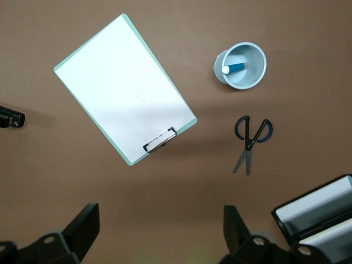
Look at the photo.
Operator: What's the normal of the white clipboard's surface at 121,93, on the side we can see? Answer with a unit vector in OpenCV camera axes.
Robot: [-0.01, 0.24, -0.97]
